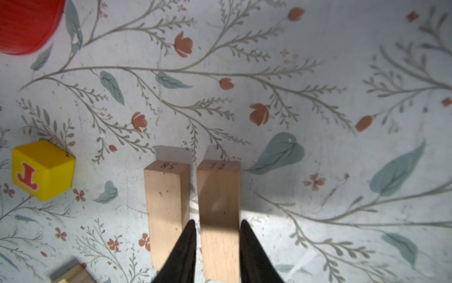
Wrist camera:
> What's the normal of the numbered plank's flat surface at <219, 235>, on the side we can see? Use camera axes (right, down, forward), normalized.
(-0.14, 0.24, -0.96)
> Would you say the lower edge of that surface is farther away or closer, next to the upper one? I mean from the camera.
Farther away.
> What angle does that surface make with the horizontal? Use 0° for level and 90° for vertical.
2 deg.
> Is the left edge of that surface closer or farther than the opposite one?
Farther.
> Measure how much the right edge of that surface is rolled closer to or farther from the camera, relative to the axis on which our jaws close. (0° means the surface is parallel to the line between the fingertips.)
11 deg closer to the camera.
